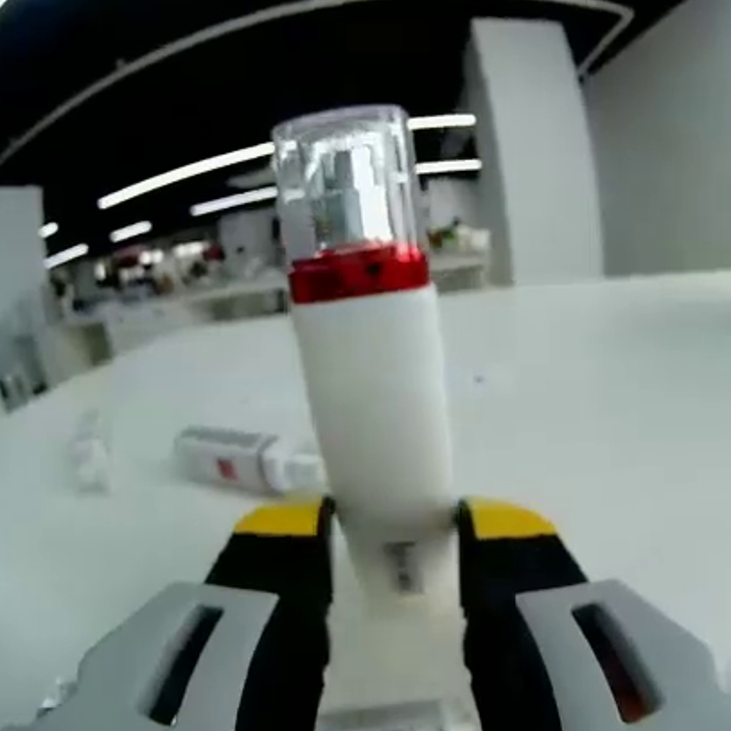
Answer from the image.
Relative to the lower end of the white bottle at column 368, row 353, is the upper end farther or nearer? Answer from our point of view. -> nearer
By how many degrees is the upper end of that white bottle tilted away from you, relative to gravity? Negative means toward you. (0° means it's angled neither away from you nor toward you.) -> 4
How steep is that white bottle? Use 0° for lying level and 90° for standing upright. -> 86°
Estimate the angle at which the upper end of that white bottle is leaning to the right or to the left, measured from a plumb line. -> right by 1°
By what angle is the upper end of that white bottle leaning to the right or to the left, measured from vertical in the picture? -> left by 7°
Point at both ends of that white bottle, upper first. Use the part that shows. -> column 342, row 109 and column 403, row 595
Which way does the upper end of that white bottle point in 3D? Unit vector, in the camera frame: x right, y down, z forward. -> [-0.12, -0.97, -0.22]
